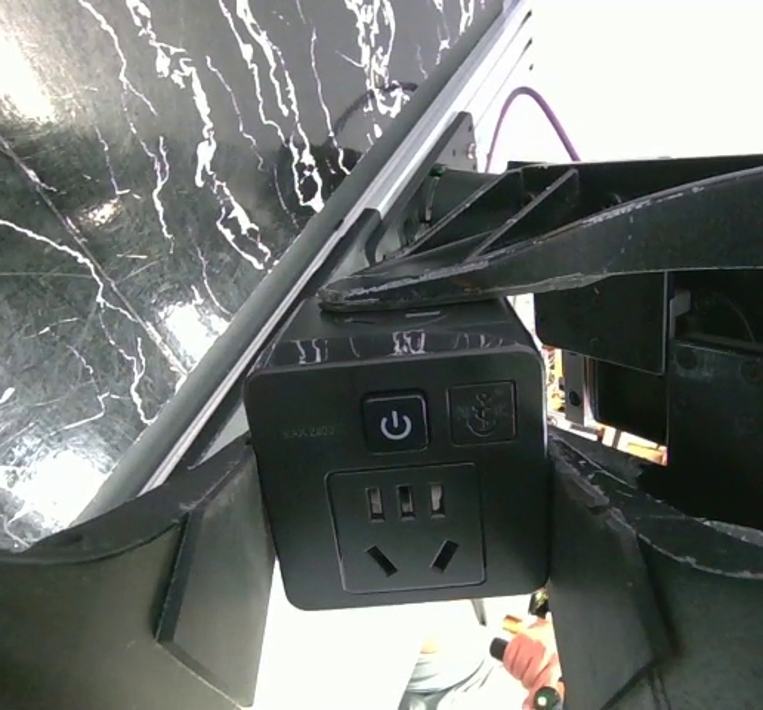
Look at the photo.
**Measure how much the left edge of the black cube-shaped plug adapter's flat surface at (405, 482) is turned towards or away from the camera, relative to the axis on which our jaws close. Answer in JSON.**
{"direction": "towards", "degrees": 1}

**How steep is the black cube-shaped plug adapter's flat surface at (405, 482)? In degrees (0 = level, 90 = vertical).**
64°

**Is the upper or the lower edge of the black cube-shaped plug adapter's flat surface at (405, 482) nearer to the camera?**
The upper edge

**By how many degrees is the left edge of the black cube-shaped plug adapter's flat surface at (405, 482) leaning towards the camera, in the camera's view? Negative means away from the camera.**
-1

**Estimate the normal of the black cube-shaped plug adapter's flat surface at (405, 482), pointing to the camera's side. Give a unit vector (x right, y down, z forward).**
[-0.05, 0.32, -0.95]

